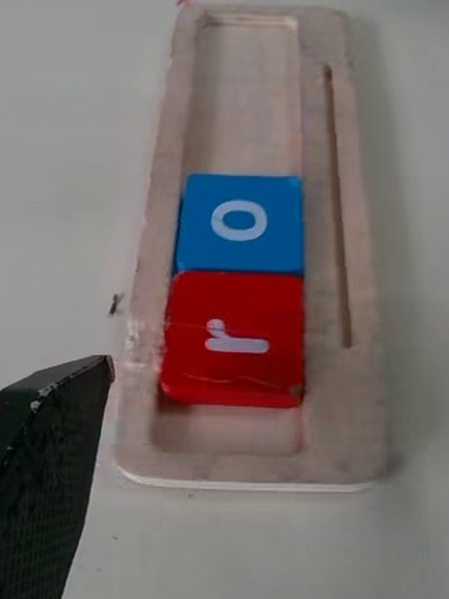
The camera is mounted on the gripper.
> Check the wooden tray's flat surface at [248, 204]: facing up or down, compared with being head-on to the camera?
up
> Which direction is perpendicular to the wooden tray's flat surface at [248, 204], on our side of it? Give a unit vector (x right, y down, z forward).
[-0.02, -0.53, -0.85]
